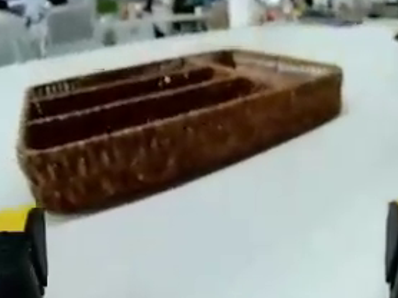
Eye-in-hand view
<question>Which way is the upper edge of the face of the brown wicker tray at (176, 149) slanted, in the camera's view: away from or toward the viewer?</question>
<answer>toward the viewer</answer>
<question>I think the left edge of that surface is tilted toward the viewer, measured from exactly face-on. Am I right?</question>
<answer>yes</answer>
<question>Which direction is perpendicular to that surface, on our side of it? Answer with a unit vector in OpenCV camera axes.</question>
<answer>(0.48, 0.30, -0.83)</answer>
